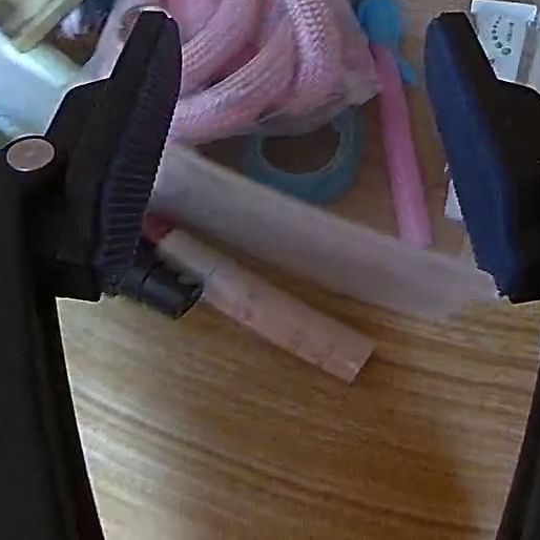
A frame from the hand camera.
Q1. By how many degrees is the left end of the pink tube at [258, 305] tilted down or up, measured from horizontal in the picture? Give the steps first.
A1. Ends: left [159, 234]; right [362, 367]
Result: Up by 33 degrees.

